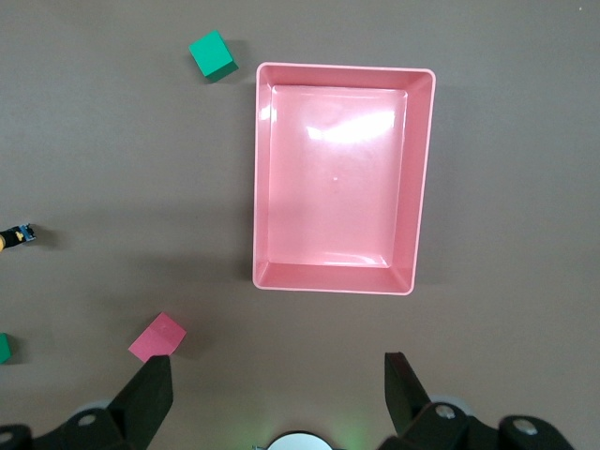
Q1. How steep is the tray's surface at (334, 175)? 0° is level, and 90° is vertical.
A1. 0°

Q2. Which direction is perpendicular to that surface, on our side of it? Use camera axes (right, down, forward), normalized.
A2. [-0.03, 0.20, -0.98]

